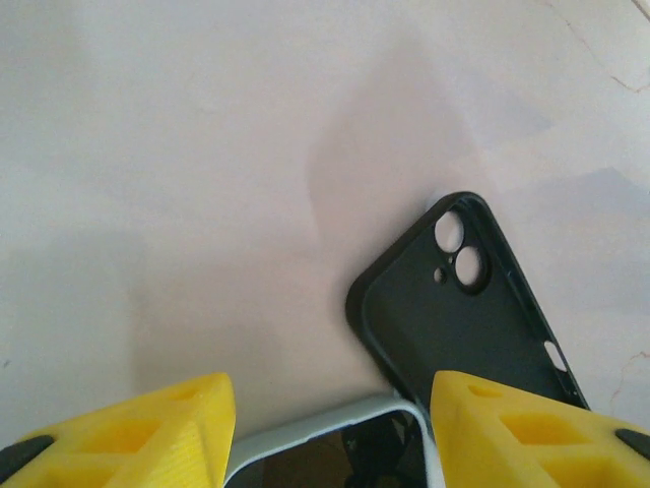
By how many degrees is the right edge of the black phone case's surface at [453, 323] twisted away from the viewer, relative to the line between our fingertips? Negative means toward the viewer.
31

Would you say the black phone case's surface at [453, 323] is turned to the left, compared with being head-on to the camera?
No.

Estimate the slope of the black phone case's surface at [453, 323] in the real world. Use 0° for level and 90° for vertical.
0 degrees.

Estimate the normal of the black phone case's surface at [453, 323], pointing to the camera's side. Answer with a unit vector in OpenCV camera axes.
[0.50, -0.06, -0.86]

